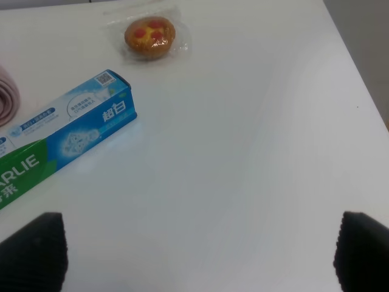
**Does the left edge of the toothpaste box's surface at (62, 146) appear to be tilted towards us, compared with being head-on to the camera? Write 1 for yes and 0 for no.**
1

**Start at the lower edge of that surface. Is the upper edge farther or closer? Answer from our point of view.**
closer

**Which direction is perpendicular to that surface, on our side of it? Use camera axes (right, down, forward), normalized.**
x=0.70, y=0.54, z=-0.46

